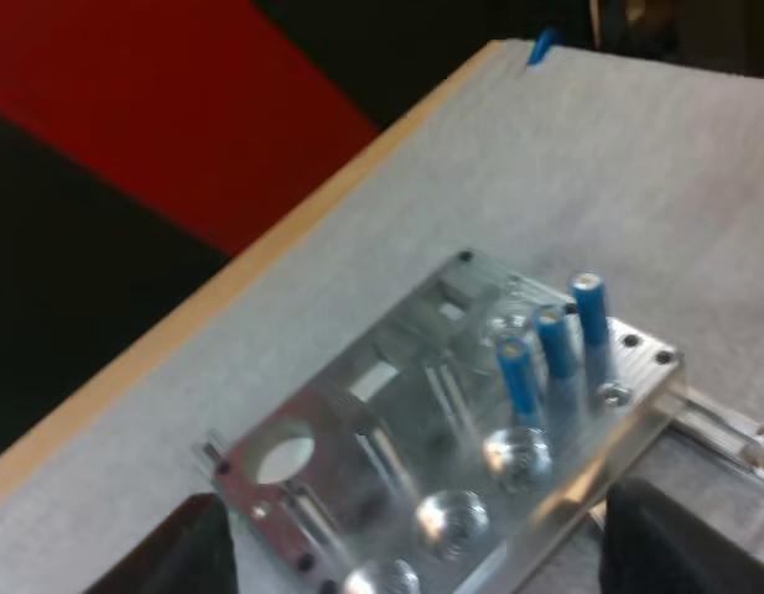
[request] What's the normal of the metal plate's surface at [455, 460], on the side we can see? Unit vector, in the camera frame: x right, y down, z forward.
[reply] (-0.31, -0.67, -0.67)
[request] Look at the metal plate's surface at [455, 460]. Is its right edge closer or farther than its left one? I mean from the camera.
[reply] closer
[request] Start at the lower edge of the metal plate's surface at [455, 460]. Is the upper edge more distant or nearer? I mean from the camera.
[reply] more distant
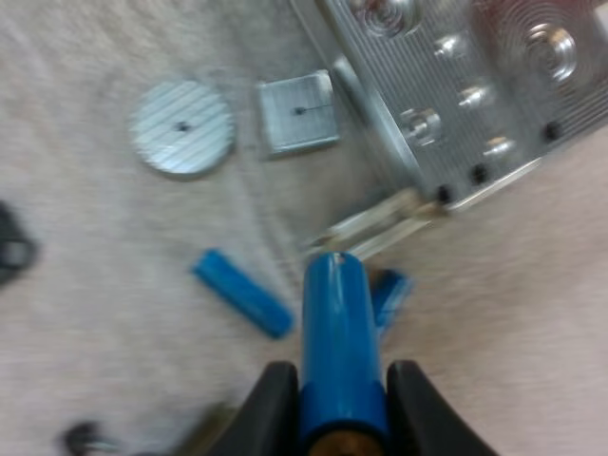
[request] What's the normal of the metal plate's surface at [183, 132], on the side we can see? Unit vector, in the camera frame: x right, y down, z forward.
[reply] (0.16, -0.11, -0.98)
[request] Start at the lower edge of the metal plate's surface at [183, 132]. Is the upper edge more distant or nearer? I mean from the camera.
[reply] more distant
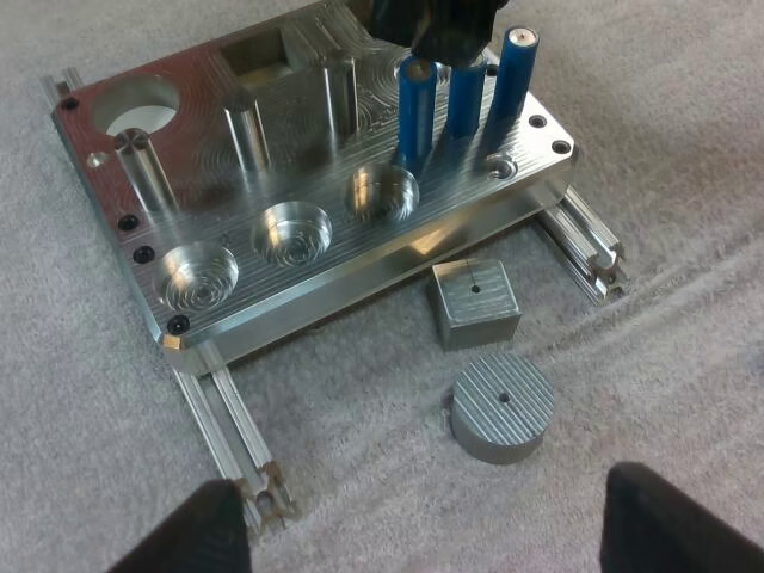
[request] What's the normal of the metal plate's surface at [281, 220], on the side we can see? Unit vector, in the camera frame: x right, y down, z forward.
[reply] (0.00, -0.51, -0.86)
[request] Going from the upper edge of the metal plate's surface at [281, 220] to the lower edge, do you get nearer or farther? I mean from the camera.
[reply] nearer
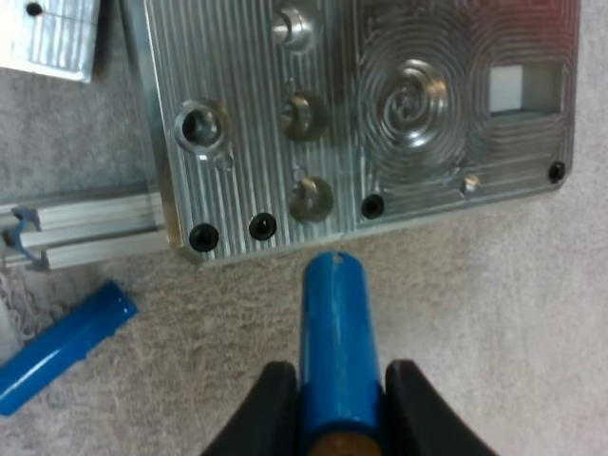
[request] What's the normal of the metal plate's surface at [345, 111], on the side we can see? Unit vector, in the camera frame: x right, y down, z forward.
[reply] (0.39, 0.22, -0.90)
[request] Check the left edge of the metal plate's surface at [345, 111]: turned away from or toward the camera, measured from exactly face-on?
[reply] toward
